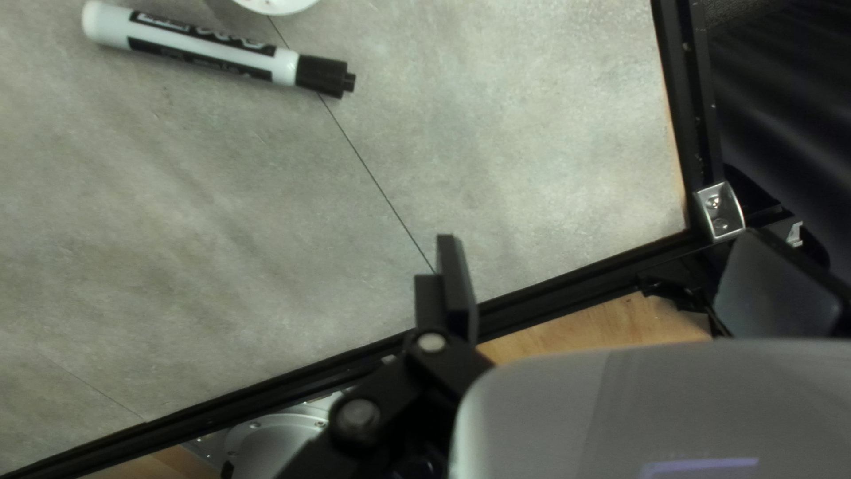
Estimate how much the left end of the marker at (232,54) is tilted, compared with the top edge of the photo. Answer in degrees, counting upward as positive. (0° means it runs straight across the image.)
13

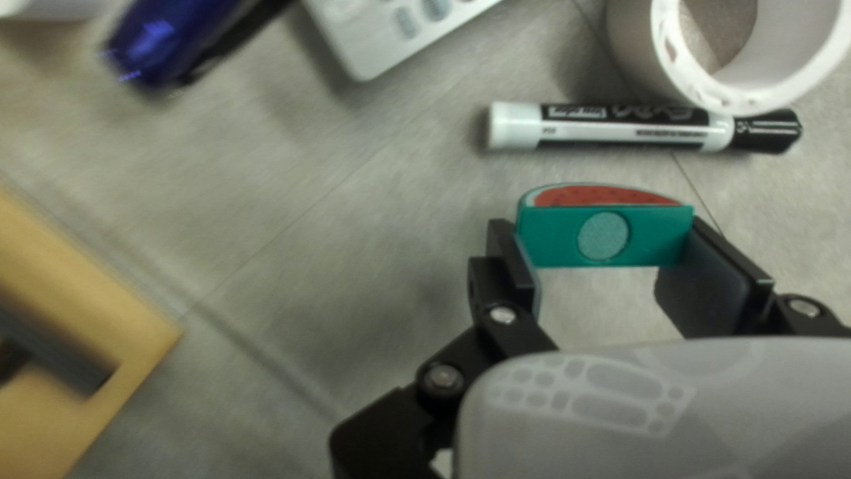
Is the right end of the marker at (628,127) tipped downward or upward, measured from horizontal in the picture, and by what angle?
3° down.

